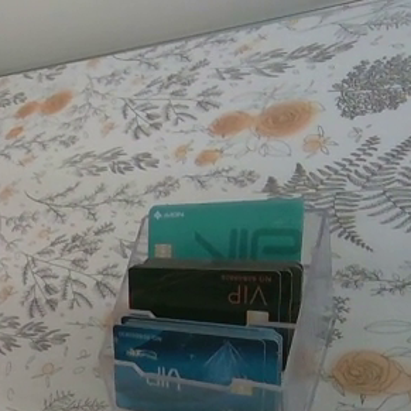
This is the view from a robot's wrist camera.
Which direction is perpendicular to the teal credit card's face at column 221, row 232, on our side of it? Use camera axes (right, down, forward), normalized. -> [-0.34, -0.04, -0.94]
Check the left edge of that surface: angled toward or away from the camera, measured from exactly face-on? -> Away
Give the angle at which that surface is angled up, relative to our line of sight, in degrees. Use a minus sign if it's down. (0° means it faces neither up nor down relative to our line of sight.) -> 0
